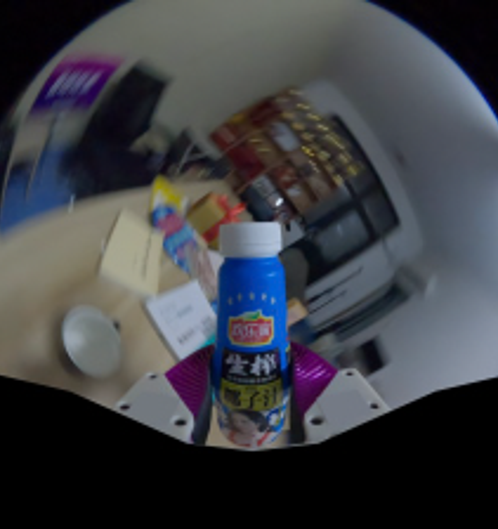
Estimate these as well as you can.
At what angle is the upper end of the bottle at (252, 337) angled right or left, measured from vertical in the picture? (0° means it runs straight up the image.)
Right by 1 degree

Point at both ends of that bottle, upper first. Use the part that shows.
(254, 222) and (250, 447)

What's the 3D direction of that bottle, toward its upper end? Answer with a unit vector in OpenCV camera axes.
x=0.02, y=-1.00, z=0.06

